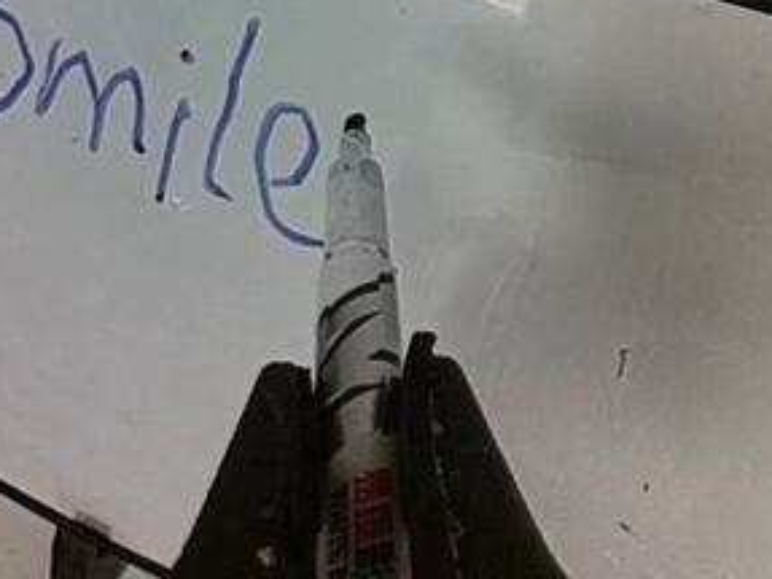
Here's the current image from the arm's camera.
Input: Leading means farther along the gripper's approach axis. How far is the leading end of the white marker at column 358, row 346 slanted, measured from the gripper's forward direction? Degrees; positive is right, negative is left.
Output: 0
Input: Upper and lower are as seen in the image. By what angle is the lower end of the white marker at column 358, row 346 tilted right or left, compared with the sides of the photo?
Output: 0 deg.
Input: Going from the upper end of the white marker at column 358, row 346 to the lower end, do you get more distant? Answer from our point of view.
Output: No.
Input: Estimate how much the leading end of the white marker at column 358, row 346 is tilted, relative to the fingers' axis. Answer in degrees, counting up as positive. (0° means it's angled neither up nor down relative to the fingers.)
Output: -12
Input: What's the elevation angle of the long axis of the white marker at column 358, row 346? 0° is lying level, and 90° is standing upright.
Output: 29 deg.
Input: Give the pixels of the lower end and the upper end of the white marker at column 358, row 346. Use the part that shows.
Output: column 358, row 578 and column 357, row 114
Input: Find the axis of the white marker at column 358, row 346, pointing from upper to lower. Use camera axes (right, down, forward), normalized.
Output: [0.03, 0.59, -0.81]
